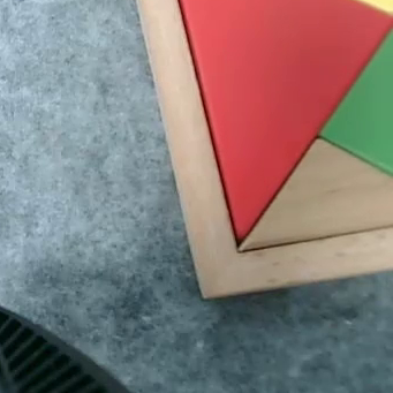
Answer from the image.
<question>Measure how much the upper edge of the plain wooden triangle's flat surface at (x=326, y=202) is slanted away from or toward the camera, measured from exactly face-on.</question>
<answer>11 degrees away from the camera</answer>
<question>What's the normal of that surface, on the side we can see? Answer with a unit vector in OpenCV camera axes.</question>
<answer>(0.05, -0.20, -0.98)</answer>
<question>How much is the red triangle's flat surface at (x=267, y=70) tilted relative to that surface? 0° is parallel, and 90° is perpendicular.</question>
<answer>3 degrees</answer>
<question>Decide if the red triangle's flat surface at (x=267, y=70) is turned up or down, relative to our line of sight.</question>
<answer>Up</answer>
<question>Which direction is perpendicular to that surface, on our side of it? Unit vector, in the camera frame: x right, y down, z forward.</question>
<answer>(0.01, -0.23, -0.97)</answer>
